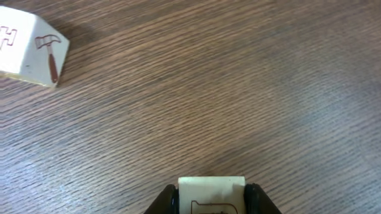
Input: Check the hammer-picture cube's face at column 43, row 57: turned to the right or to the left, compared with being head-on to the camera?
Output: To the right
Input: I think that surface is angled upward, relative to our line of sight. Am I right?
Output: No
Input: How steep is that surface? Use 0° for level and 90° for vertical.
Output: 89 degrees
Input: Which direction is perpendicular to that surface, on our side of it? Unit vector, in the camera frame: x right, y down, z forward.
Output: [0.97, 0.22, -0.08]
